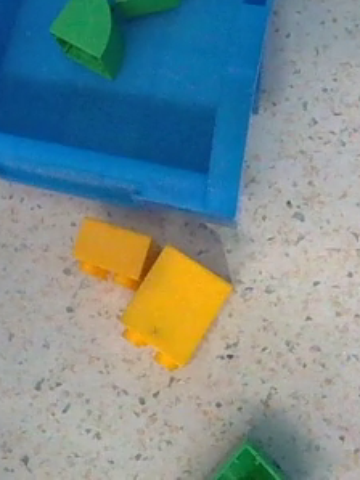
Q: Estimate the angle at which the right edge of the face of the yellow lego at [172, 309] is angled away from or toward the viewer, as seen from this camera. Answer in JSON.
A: {"direction": "toward", "degrees": 6}
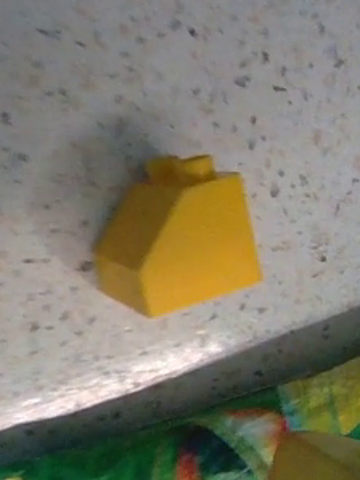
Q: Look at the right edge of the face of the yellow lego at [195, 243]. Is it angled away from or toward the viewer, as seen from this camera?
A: away
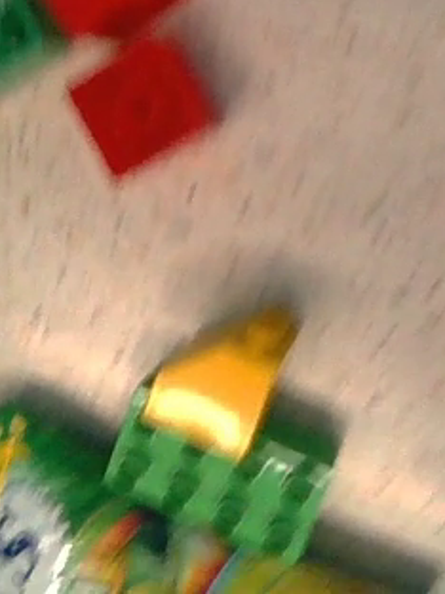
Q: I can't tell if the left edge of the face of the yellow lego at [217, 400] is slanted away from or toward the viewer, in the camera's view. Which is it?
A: away
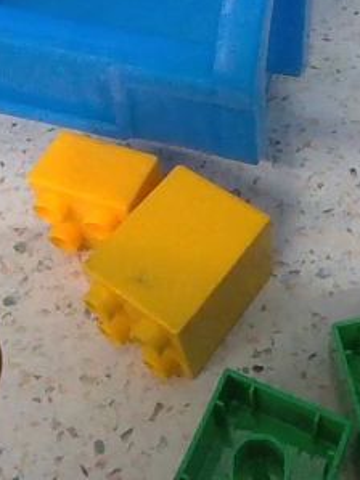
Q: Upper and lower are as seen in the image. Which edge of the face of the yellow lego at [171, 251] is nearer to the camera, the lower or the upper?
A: the lower edge
